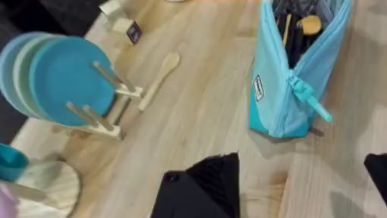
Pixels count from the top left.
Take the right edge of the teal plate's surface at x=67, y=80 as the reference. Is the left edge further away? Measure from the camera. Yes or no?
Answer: no
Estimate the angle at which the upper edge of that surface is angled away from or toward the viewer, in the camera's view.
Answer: 5 degrees toward
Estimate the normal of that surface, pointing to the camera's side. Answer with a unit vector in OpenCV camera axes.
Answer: (0.83, 0.13, -0.54)
